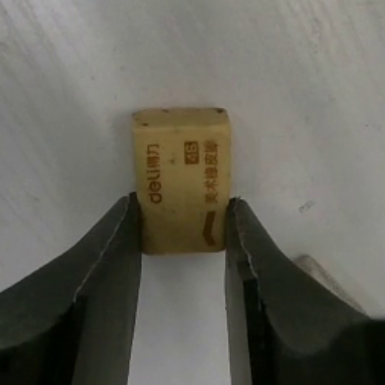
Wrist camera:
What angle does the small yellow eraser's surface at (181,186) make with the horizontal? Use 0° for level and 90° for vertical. 2 degrees
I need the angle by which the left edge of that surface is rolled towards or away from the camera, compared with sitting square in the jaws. 4 degrees towards
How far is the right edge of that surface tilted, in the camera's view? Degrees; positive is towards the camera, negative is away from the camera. -2
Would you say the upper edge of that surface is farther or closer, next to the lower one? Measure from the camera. closer
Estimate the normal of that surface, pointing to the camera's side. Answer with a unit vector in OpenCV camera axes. (0.04, 0.46, -0.89)
